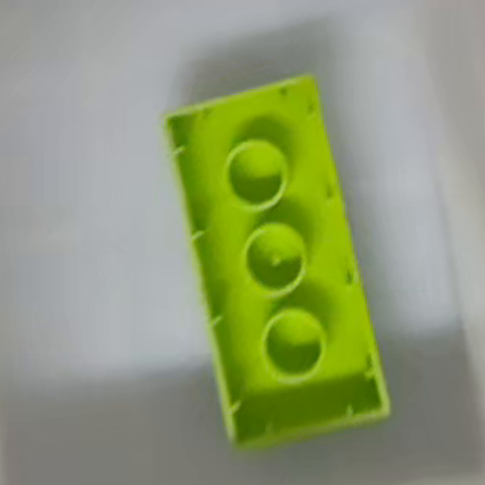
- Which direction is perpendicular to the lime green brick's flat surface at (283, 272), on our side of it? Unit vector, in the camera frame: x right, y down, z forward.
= (-0.11, 0.11, -0.99)
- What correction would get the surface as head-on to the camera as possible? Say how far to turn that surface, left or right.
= turn it right by 4 deg
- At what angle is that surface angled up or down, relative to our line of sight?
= down by 8 deg
